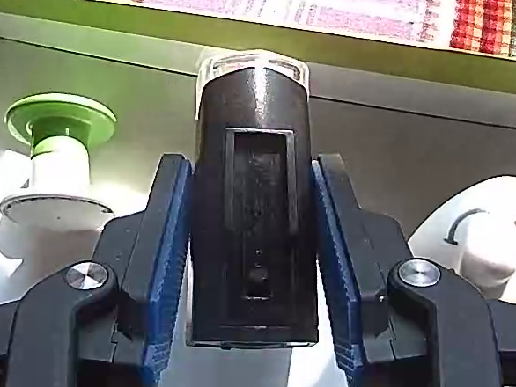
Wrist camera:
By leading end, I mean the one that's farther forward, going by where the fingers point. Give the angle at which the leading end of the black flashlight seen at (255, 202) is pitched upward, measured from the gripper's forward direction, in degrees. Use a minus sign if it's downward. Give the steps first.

Ends: upper (245, 54); lower (264, 348)
Axis, lower to upper (right, down, forward): (-0.07, -0.98, 0.21)
Fingers: (-0.02, -0.52, 0.85)
Result: 46

